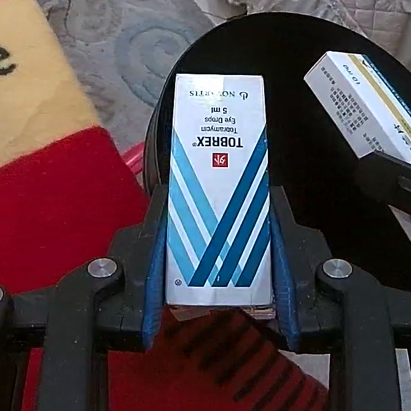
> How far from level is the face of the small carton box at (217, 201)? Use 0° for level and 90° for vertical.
16 deg
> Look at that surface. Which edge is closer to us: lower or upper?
the lower edge
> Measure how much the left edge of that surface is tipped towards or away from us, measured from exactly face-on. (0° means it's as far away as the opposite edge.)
towards us by 5 deg
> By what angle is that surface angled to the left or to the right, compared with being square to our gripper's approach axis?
to the right by 5 deg
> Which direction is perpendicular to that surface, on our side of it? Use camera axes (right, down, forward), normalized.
[0.05, -0.17, -0.98]
